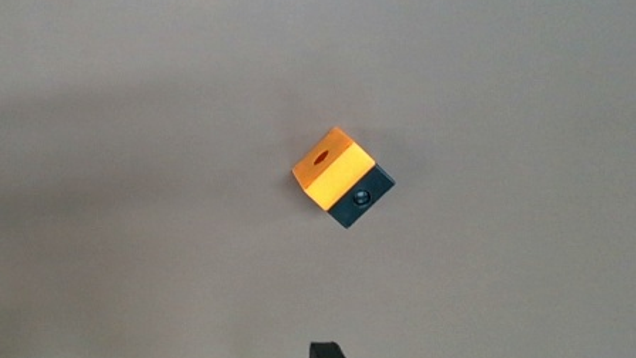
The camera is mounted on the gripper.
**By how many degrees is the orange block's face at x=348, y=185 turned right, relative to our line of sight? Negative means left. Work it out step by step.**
Normal (right, down, forward): (0.21, 0.31, -0.93)
Result: 16

